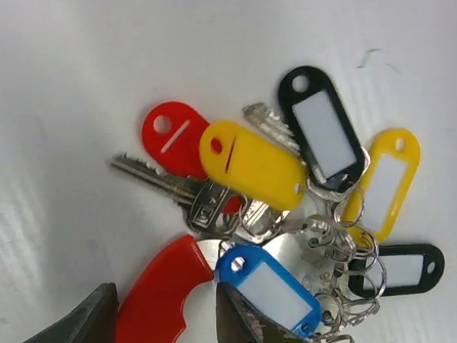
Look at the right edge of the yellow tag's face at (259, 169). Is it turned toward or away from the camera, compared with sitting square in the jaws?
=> Away.
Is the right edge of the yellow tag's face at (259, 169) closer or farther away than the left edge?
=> Farther away.
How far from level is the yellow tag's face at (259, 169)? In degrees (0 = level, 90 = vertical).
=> 13 degrees.
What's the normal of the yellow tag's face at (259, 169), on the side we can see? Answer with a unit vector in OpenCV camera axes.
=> [0.49, -0.05, -0.87]
